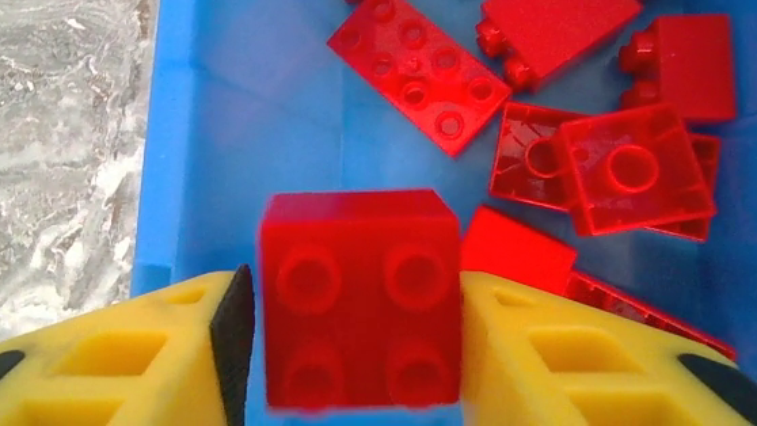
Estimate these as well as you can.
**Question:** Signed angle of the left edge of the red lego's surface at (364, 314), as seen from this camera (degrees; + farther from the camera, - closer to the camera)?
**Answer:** 1

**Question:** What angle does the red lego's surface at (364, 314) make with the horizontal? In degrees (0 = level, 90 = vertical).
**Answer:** 18°

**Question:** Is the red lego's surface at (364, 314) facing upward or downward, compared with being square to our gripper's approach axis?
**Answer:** Up

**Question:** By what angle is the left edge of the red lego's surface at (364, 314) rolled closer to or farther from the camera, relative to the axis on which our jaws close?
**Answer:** 3° farther

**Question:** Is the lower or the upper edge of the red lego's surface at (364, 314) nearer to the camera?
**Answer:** Upper

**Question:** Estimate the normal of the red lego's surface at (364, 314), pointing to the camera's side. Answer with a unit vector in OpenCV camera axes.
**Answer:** [0.01, 0.25, -0.97]

